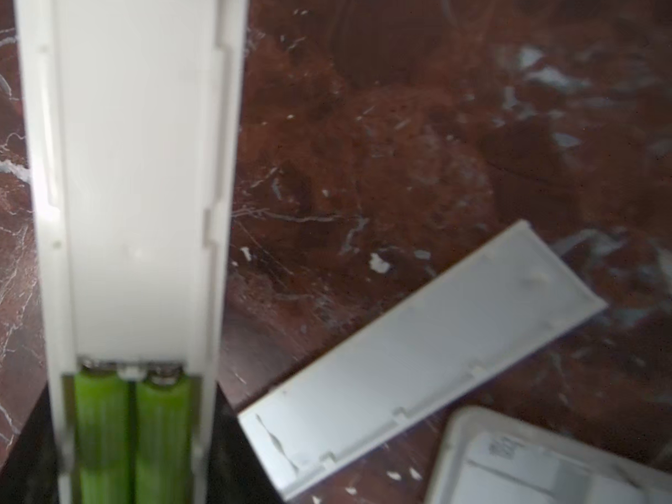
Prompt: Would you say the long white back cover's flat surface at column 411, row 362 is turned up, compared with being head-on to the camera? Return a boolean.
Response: false

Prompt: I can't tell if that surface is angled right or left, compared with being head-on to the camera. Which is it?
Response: right

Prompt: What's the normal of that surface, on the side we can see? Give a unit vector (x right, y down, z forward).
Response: [0.24, 0.21, -0.95]

